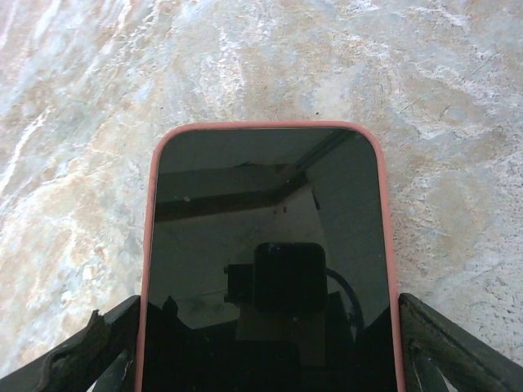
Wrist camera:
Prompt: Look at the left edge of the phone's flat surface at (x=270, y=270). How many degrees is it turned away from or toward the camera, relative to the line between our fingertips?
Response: 3° away

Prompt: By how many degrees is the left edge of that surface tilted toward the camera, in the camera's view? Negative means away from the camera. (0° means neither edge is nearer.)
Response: -3

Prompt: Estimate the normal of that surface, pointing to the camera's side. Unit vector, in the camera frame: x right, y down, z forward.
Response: [-0.08, -0.24, -0.97]

